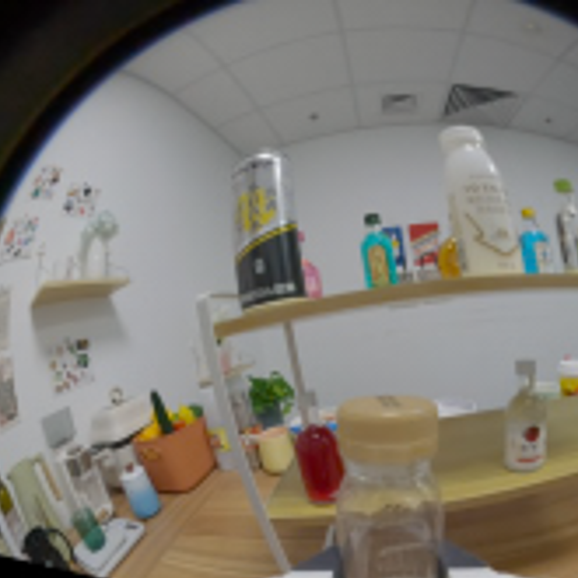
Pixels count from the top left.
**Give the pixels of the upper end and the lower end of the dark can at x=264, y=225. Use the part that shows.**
x=262, y=152 and x=272, y=301

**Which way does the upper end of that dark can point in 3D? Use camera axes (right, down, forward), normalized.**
[-0.15, -0.98, 0.12]

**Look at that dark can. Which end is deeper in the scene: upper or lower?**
Upper.

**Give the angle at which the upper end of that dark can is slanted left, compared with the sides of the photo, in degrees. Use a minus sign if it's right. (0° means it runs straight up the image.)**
4

